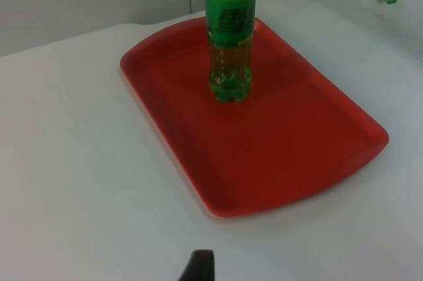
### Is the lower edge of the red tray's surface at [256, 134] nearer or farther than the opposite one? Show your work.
Normal (right, down, forward): [-0.03, -0.69, -0.72]
Result: nearer

